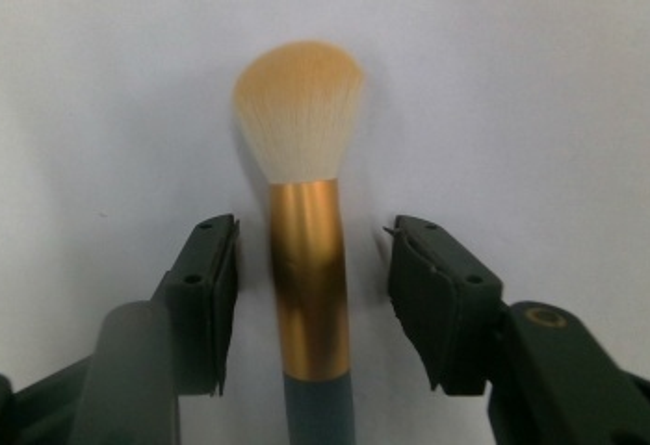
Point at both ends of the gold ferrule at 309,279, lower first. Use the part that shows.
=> 317,380 and 302,183
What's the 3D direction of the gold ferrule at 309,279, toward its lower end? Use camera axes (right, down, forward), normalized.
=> [0.07, 0.98, 0.17]
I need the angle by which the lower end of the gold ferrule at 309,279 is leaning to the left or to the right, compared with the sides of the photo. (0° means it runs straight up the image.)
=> Right by 4 deg.
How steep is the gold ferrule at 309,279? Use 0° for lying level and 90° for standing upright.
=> 4 deg.
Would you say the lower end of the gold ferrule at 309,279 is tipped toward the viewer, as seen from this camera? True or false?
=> False.
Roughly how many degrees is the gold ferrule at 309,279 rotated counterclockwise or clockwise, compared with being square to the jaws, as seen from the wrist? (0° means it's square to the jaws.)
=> CCW by 5 deg.
